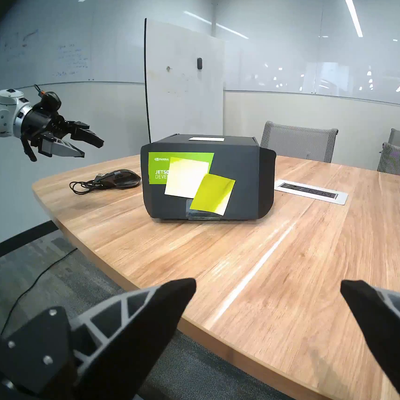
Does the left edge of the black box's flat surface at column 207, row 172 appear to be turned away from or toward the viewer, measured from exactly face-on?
Away.
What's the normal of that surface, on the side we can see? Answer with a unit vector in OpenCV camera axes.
[-0.18, 0.03, -0.98]
